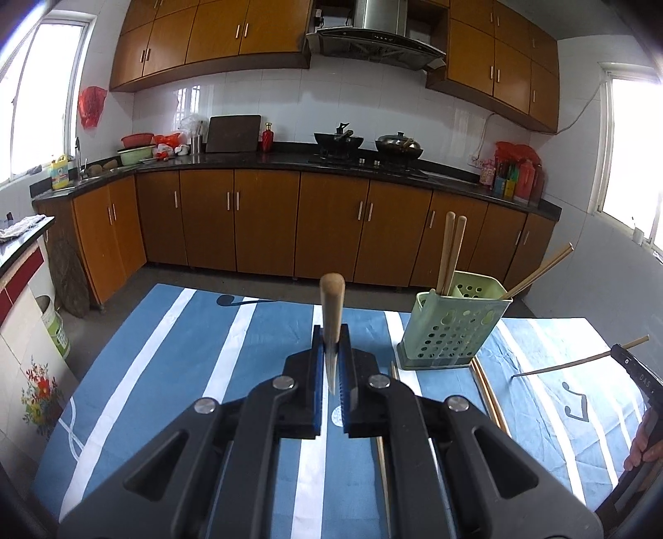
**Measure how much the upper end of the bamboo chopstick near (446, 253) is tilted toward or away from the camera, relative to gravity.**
Toward the camera by 29°.

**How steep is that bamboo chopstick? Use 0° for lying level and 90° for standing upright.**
61°.

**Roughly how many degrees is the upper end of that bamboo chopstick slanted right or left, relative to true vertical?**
Left by 7°.

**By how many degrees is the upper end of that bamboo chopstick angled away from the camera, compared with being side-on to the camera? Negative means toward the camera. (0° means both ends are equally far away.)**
-49

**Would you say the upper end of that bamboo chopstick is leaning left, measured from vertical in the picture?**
No.

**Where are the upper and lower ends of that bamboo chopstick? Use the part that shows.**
(451, 211) and (438, 294)

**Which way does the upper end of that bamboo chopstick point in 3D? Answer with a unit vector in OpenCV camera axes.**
x=-0.23, y=-0.62, z=-0.75

